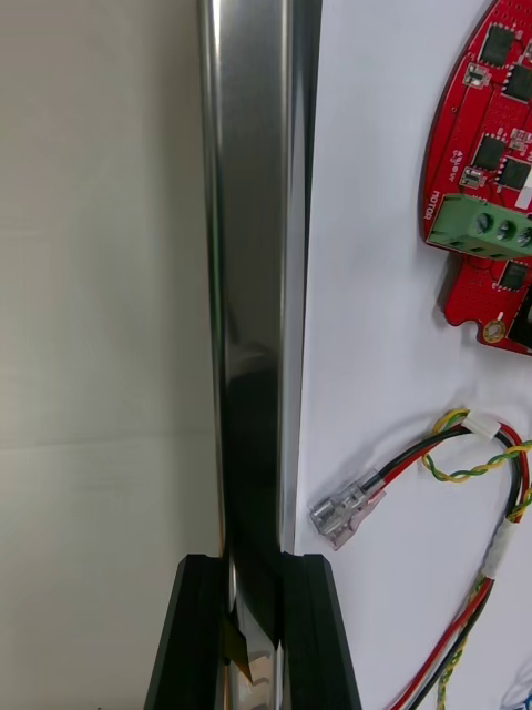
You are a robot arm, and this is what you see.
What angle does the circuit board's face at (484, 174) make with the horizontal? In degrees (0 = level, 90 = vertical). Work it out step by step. Normal (right, down, forward): x=0.09, y=0.37, z=-0.93
Up: x=0.13, y=0.37, z=-0.92
Result: 2°
